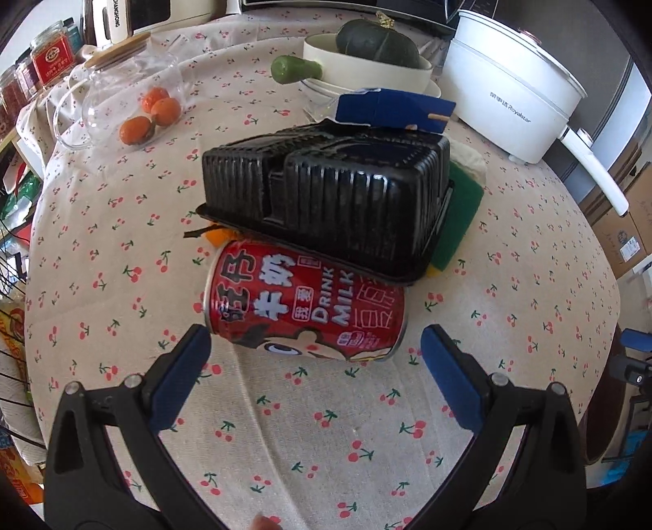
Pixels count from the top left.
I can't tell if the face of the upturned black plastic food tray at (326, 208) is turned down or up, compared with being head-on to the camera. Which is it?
Down

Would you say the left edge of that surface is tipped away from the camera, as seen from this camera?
Yes

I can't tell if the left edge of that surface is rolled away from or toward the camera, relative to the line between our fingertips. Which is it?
Away

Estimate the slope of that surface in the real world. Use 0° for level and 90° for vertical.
64 degrees

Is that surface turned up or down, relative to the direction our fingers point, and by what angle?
Down by 14 degrees

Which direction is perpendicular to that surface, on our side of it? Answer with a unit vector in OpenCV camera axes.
(-0.49, 0.44, -0.76)

